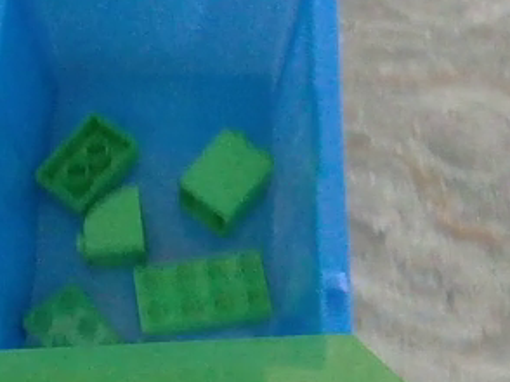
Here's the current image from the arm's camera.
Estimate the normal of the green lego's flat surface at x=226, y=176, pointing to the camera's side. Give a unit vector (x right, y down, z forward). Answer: x=0.05, y=-0.42, z=-0.91
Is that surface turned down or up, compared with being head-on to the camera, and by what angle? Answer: up by 26 deg
